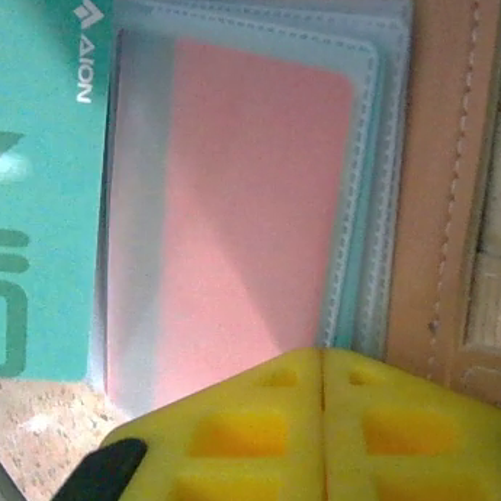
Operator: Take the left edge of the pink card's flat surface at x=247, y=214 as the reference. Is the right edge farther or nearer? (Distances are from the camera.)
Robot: nearer
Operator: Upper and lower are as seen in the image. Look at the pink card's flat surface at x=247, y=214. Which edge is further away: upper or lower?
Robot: lower
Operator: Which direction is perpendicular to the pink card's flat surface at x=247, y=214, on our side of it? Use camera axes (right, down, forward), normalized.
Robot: x=-0.66, y=0.23, z=-0.72
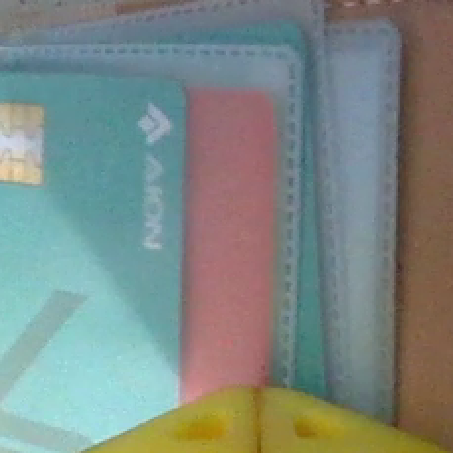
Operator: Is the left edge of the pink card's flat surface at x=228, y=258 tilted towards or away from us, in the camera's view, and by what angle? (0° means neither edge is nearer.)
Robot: away by 31°
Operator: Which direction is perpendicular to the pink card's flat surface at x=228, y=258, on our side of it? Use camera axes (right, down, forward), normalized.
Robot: x=-0.50, y=0.19, z=-0.85
